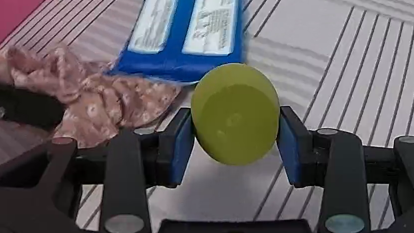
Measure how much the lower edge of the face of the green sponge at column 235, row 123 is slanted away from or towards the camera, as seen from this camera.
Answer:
Away by 18 degrees
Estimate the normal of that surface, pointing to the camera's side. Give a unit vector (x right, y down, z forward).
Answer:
(-0.07, 0.30, -0.95)
